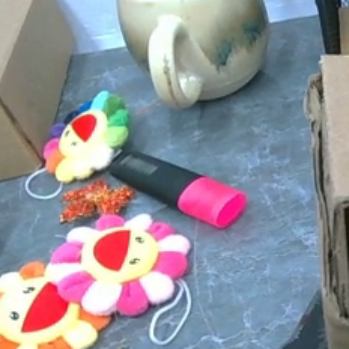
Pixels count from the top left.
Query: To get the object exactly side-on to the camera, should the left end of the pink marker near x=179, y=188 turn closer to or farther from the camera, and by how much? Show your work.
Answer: Ends: left x=112, y=160; right x=242, y=214
Axis, right to left (right, down, forward): [-0.62, -0.25, 0.74]
Result: turn it 48 deg closer to the camera
